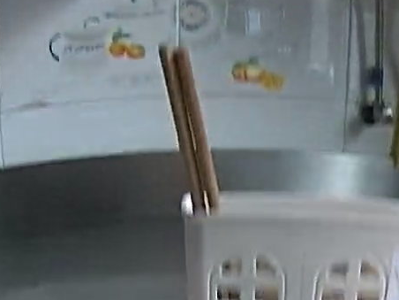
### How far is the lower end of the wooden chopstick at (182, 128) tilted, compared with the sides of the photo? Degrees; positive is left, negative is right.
-13

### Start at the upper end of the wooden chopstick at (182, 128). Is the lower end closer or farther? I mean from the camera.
farther

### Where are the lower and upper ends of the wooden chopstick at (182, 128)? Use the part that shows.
(201, 214) and (163, 44)

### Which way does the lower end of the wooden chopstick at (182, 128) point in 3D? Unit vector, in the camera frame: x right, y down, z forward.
(0.18, 0.89, 0.41)

